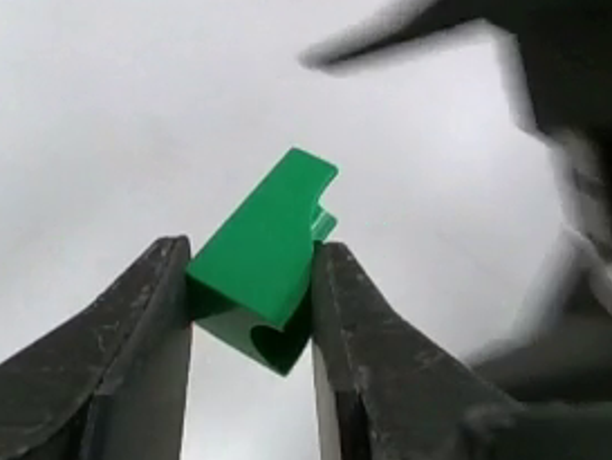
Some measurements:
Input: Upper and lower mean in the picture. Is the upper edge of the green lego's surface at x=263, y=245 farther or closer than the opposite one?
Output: farther
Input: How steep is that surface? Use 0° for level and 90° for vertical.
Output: 37 deg
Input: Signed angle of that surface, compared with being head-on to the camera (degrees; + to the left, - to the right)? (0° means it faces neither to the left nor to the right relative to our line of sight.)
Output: -1
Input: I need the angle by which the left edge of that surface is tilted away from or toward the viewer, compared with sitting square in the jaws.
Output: toward by 2 deg
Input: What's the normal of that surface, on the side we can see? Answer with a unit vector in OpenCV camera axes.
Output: [0.05, -0.56, -0.82]
